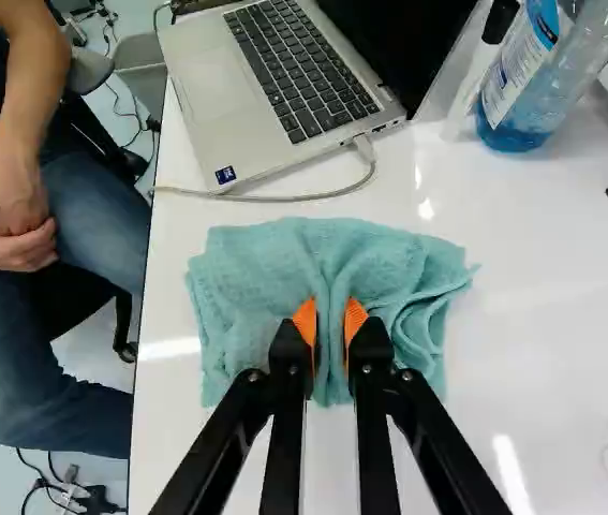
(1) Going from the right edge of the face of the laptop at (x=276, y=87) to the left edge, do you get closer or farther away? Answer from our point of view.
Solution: Farther away
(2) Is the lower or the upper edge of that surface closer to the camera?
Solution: Lower
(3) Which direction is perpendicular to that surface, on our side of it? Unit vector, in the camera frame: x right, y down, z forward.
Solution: [-0.13, -0.38, -0.92]
